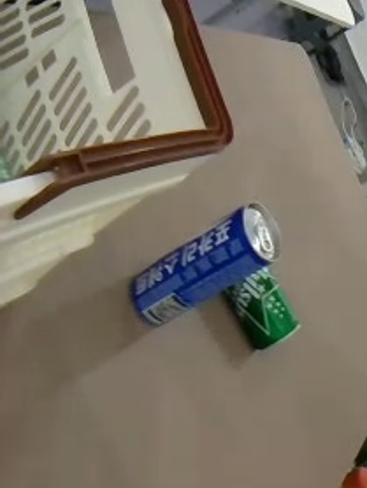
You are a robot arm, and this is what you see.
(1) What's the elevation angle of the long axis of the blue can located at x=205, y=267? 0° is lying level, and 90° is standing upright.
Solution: 82°
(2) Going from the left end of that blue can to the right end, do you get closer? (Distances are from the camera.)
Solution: Yes
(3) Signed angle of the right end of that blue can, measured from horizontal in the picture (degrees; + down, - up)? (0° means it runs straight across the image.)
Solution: -31
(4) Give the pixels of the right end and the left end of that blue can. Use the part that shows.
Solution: x=276, y=226 and x=135, y=311
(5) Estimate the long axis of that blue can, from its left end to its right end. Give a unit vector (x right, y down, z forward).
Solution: (0.77, -0.45, -0.45)
